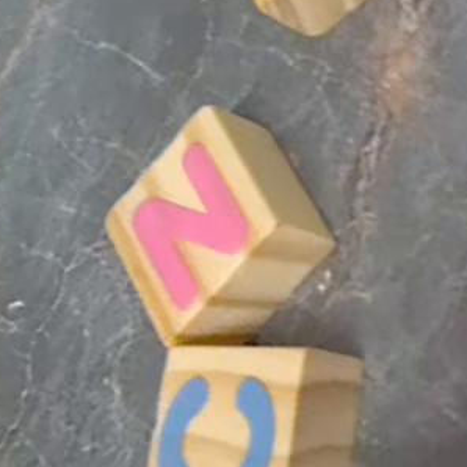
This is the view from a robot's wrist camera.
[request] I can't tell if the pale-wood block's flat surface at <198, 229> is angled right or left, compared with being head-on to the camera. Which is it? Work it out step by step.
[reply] Normal (right, down, forward): x=-0.72, y=-0.23, z=-0.65
Result: left
